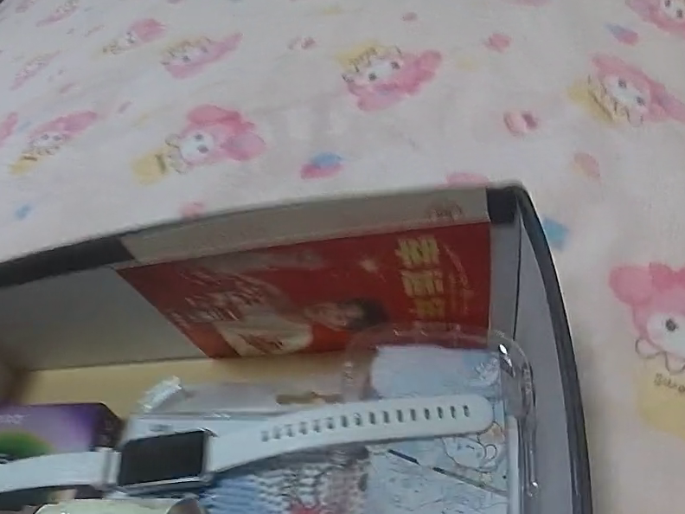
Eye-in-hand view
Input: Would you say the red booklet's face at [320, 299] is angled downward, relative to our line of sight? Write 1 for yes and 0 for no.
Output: 1
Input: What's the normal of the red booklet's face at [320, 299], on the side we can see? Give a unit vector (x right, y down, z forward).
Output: [-0.03, 0.80, -0.60]
